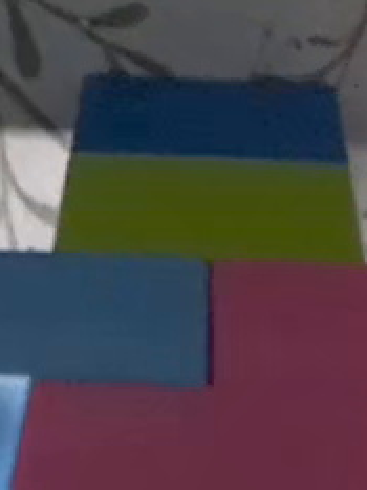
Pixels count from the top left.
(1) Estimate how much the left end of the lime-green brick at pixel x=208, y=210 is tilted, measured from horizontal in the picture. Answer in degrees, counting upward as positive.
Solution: 2
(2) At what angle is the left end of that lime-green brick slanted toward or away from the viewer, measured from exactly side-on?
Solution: away by 5 deg
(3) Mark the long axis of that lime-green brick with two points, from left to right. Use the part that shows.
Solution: x=57, y=204 and x=360, y=216
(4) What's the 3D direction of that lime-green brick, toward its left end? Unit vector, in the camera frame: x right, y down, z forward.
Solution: (-0.99, -0.04, 0.10)
